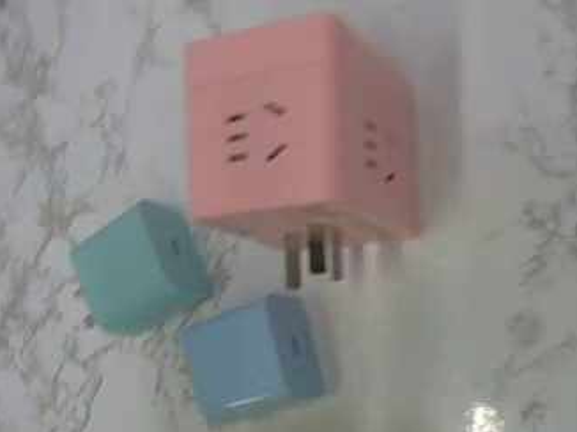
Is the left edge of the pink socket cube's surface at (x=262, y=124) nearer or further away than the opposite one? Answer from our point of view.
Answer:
Further away.
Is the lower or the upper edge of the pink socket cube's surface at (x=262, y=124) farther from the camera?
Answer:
Upper.
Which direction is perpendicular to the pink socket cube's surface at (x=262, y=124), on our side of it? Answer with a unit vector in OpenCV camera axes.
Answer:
x=-0.55, y=-0.21, z=-0.80
